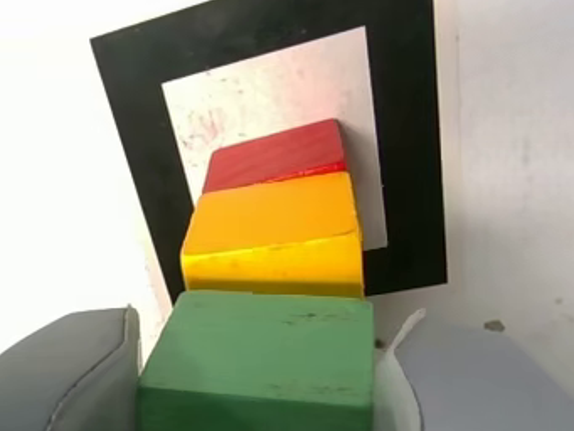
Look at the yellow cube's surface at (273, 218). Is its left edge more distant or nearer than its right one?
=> more distant
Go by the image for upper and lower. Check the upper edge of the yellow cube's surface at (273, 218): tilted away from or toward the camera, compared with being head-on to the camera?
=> away
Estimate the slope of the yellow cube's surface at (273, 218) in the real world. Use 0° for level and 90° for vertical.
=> 90 degrees
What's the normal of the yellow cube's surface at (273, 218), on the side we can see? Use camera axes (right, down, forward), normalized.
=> [-0.14, -0.91, -0.39]
